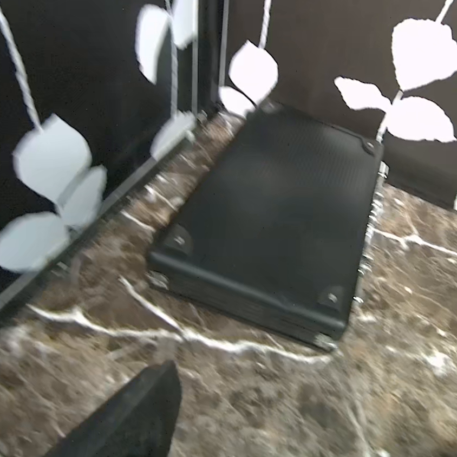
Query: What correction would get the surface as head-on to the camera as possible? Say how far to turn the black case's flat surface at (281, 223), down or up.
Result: Turn it 39° down
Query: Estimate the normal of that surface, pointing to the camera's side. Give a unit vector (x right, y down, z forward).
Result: x=0.07, y=-0.61, z=-0.79
